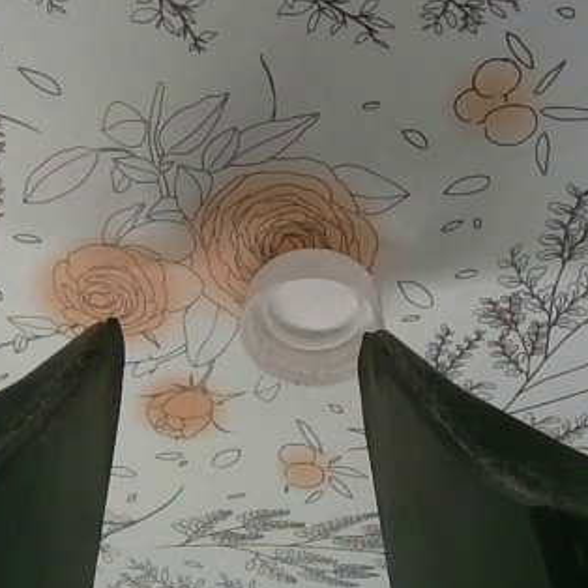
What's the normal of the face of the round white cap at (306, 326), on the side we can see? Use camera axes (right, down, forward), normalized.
x=0.00, y=0.71, z=-0.70

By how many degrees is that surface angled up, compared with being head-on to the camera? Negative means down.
-48

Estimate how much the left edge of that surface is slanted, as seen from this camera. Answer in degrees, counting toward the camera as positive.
1

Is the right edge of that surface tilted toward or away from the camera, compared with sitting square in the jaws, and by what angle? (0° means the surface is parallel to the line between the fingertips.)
2 degrees toward the camera.

